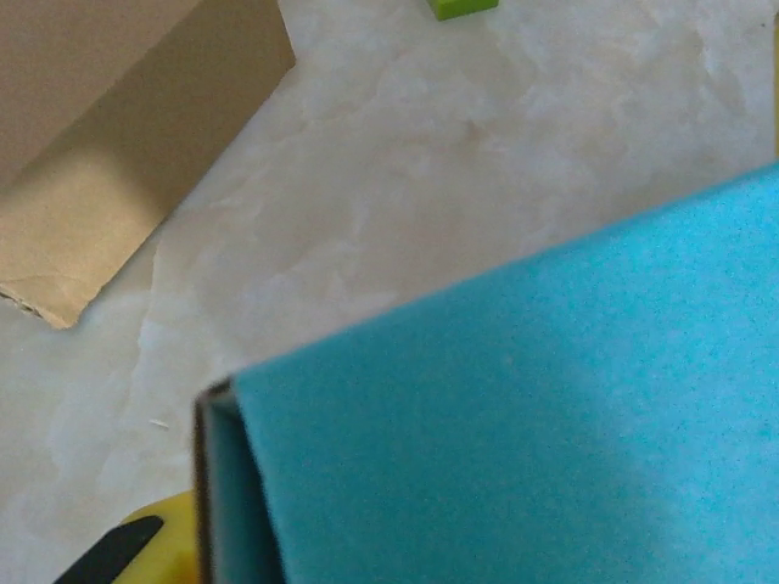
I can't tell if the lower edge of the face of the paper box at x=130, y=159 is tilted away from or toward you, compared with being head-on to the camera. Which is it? away from me
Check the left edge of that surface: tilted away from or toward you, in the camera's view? toward me
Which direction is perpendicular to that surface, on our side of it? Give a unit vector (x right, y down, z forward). [0.87, 0.40, -0.30]
